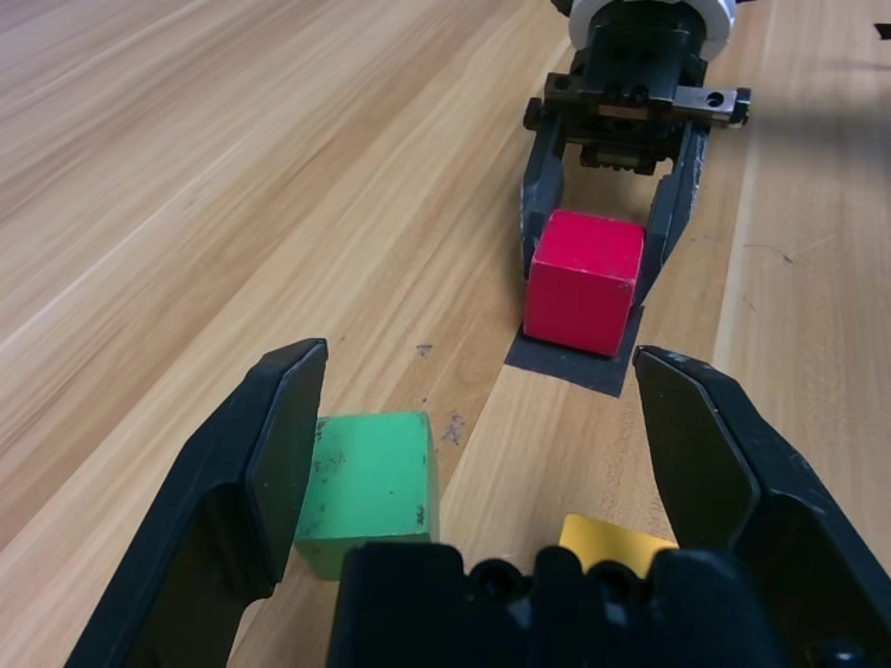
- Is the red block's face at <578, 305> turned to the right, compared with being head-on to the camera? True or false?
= False
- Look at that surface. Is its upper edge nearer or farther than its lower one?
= Nearer
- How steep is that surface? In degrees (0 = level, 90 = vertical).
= 85 degrees
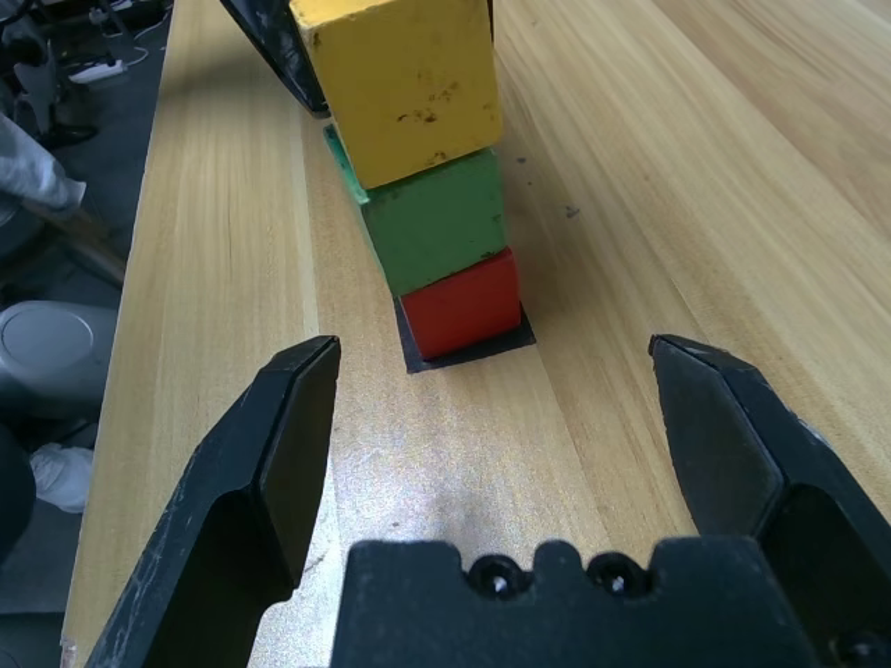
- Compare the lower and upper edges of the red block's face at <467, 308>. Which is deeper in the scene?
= The lower edge
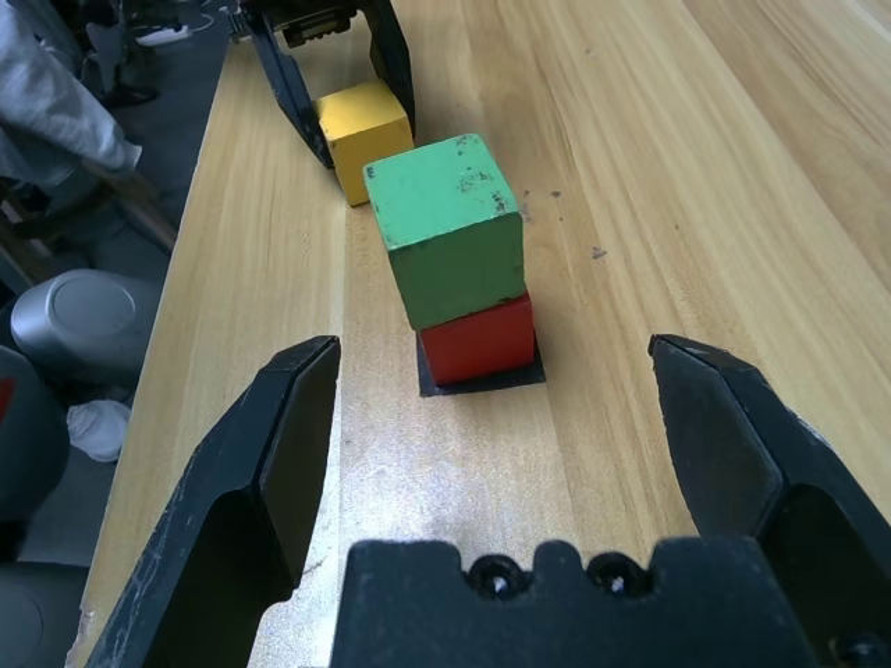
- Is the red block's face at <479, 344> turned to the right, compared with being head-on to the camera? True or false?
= True
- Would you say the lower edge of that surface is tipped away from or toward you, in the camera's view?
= Away from me
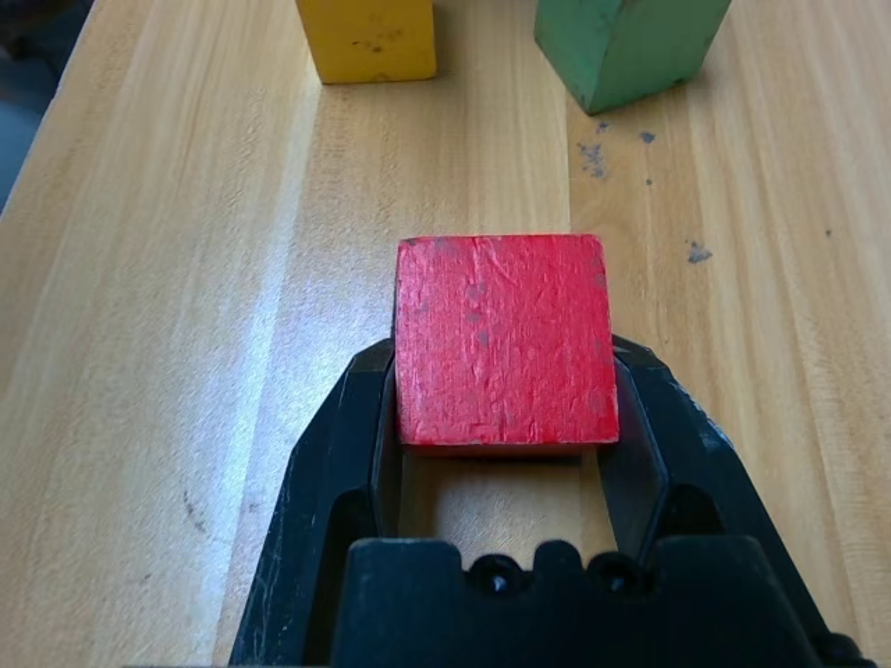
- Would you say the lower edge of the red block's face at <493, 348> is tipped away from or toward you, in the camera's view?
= Toward me
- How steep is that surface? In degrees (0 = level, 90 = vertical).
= 11 degrees
